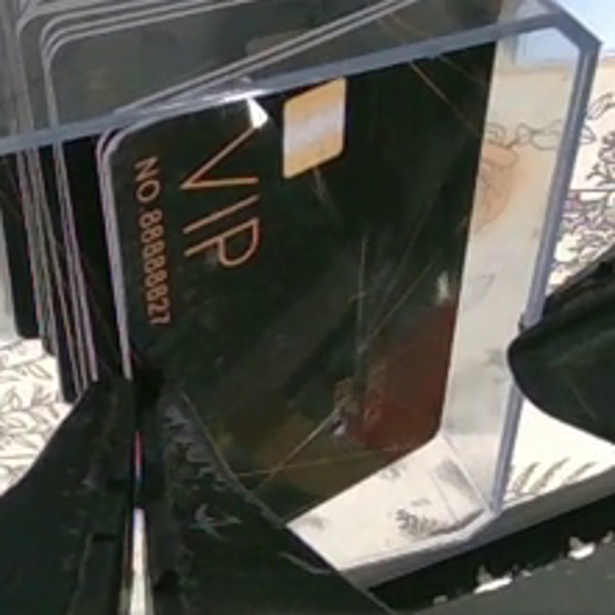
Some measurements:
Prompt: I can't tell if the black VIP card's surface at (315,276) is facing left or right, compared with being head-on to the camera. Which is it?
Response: Right

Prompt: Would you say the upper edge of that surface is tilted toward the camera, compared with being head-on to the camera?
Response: Yes

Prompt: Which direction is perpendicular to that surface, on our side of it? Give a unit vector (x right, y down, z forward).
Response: x=0.47, y=0.62, z=-0.63

